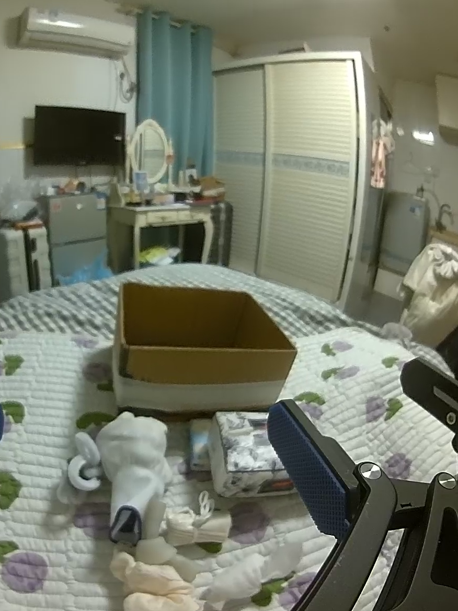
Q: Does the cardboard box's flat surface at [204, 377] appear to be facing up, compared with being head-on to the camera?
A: No
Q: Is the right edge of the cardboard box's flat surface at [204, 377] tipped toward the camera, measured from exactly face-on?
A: No
